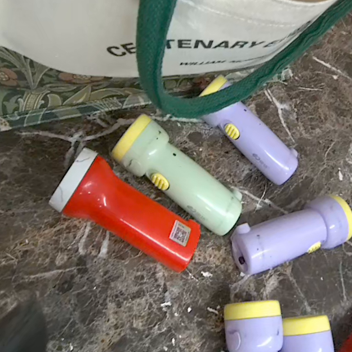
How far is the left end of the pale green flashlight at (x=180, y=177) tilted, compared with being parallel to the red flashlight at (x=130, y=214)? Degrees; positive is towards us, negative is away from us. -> -5
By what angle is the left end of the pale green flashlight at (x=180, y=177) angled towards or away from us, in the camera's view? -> Towards us by 9°.
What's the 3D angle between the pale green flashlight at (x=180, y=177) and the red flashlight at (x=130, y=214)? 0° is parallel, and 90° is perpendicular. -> 8°.
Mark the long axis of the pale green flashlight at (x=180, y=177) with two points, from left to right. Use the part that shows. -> (x=126, y=130) and (x=234, y=225)
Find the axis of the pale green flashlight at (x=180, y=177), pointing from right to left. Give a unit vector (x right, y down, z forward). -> x=-0.77, y=-0.63, z=-0.13
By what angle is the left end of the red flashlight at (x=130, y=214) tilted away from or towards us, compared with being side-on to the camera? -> Towards us by 10°.
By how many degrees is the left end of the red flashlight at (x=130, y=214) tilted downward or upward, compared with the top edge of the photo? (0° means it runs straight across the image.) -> Upward by 32°.
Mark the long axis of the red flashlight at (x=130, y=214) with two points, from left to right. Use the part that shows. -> (x=65, y=172) and (x=193, y=254)
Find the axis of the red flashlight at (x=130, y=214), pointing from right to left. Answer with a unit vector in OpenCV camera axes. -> x=-0.82, y=-0.53, z=-0.21
